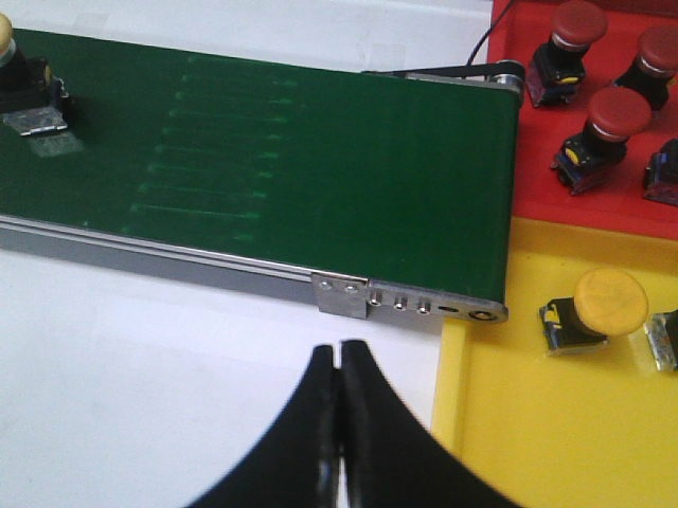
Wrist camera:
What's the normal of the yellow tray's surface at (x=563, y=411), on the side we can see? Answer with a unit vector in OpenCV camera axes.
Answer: x=-0.05, y=-0.40, z=-0.92
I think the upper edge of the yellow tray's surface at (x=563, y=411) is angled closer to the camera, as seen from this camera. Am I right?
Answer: No.
